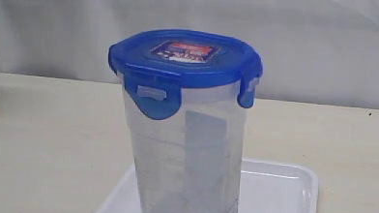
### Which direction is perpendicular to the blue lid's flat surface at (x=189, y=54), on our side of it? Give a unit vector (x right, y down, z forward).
(0.01, -0.92, -0.40)

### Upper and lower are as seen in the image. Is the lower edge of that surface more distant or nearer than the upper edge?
Nearer

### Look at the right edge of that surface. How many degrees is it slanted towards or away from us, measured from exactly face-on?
Away from us by 4°

